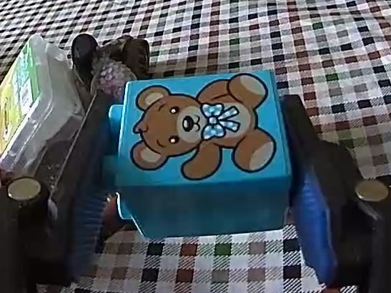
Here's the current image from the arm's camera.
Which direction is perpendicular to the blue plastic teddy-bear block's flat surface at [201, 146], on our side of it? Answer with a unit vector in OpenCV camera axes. x=-0.10, y=-0.51, z=-0.85
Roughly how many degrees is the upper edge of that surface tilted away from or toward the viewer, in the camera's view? Away from the viewer by 31°.
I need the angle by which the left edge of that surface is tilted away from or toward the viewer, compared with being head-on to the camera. Away from the viewer by 6°.
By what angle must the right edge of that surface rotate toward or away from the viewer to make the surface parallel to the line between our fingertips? Turn it away from the viewer by 6°.
